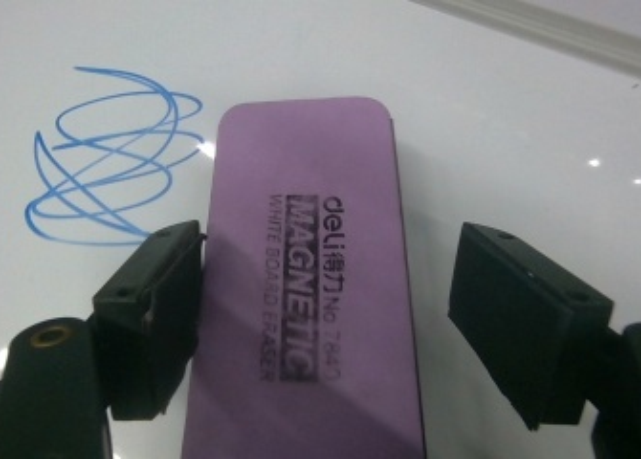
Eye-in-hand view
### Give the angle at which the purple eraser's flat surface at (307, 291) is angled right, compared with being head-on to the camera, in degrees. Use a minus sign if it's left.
-6

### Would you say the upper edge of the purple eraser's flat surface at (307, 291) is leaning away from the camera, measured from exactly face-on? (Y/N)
Y

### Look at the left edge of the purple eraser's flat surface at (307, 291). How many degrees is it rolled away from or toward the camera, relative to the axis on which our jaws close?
Away from the camera by 9°.

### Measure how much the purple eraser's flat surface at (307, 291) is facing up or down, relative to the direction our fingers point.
Up by 40°.

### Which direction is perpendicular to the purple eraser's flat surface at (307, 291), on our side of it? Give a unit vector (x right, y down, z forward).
x=-0.07, y=-0.38, z=-0.92

